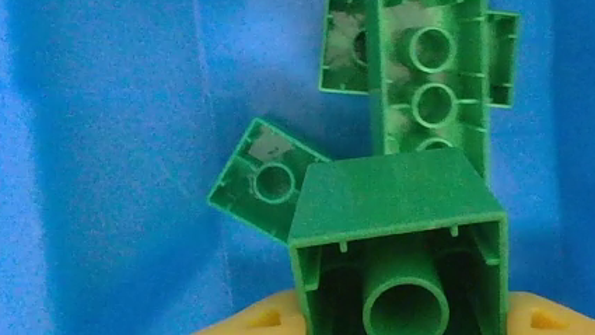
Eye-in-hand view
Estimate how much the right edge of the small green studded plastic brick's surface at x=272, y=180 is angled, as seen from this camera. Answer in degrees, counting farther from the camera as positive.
-3
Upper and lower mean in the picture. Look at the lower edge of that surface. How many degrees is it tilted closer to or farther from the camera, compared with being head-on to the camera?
farther from the camera by 3°
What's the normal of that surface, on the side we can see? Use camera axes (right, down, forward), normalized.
(-0.01, 0.03, -1.00)
